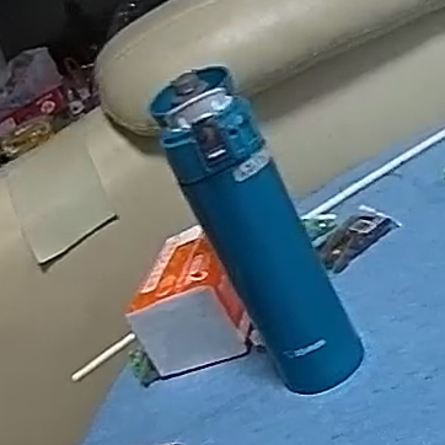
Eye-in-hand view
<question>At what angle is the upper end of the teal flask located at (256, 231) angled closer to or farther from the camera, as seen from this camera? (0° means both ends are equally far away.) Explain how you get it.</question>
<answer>Ends: upper (185, 73); lower (335, 387)
Axis, lower to upper (right, down, forward): [-0.43, -0.84, -0.33]
Result: 22° closer.</answer>
